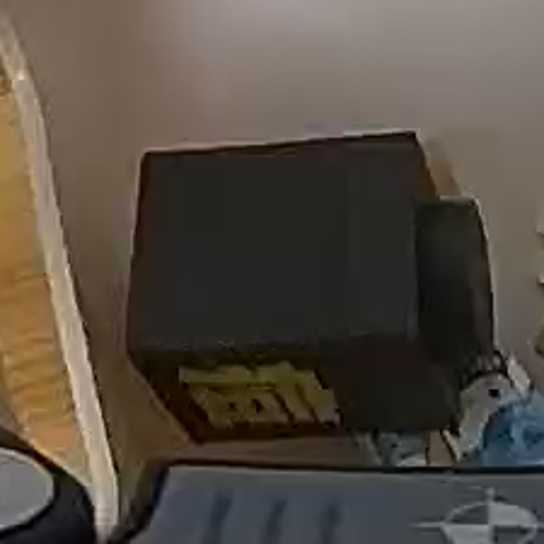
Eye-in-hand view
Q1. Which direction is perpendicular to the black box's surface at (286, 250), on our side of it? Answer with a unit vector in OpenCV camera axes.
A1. (-0.26, -0.41, -0.87)

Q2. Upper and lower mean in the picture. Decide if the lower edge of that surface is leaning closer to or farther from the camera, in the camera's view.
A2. Closer.

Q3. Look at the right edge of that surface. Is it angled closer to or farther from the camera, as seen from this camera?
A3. Closer.

